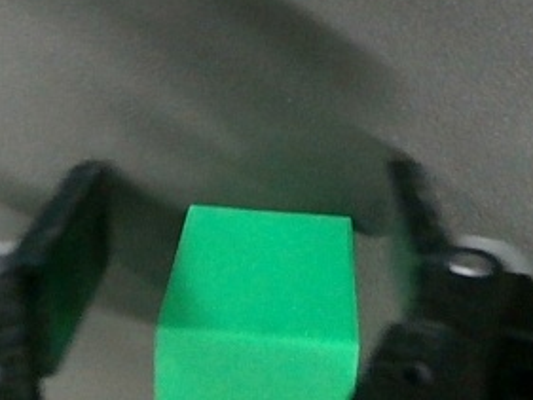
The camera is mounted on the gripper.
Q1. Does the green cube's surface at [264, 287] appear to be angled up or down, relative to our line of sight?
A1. Up.

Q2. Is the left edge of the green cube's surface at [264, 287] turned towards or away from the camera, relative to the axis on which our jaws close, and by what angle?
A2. Towards the camera by 4°.

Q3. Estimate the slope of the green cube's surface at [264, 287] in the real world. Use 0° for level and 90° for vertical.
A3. 89°.

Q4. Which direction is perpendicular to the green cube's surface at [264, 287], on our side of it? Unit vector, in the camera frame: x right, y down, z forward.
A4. [0.04, -0.81, -0.58]

